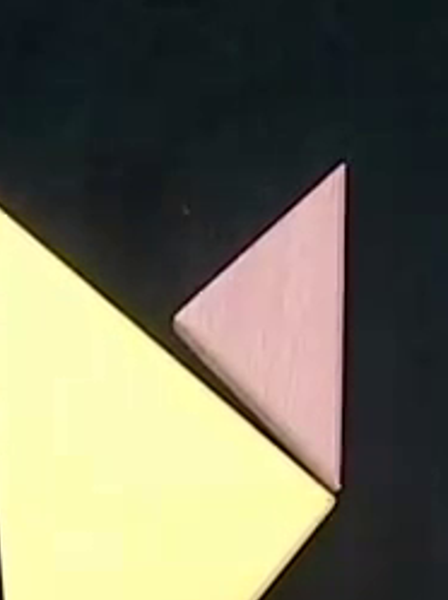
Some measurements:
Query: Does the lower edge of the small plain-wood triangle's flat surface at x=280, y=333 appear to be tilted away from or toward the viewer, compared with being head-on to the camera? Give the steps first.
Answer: Normal (right, down, forward): x=0.14, y=-0.33, z=-0.93
Result: toward the viewer
